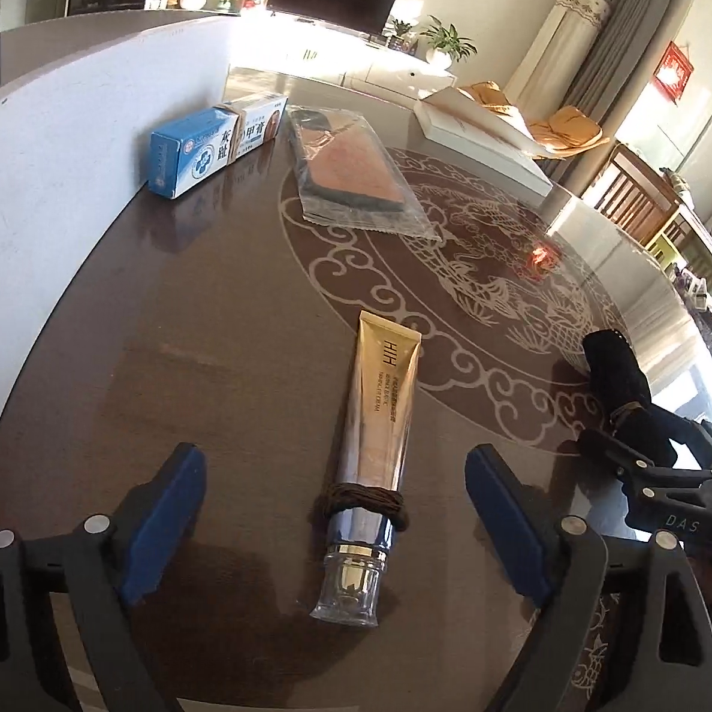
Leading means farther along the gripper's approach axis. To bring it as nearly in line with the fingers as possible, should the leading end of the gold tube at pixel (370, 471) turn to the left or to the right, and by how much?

Turn it left by 13 deg.

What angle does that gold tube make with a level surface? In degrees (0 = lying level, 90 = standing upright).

5 deg.

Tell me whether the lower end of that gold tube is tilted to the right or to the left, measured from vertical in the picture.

Left.

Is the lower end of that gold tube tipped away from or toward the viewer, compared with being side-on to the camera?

Toward.

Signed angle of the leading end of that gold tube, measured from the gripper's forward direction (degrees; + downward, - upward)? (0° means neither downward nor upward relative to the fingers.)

-30

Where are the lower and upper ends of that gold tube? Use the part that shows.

(342, 624) and (391, 314)

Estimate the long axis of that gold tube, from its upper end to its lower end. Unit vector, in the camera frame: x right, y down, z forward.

(-0.14, 0.71, -0.69)

